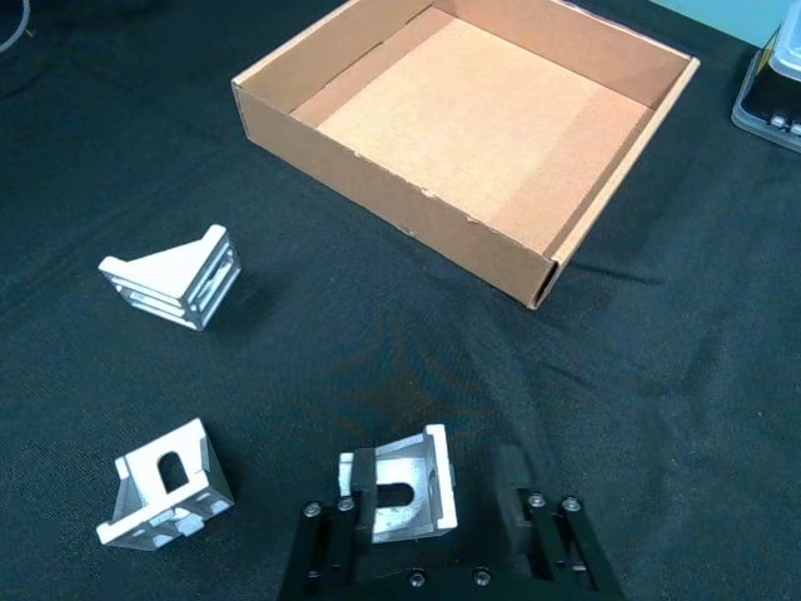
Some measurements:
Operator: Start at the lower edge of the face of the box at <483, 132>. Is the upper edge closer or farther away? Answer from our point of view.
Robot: farther away
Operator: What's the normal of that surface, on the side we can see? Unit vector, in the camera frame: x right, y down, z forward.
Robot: [0.07, -0.50, -0.86]
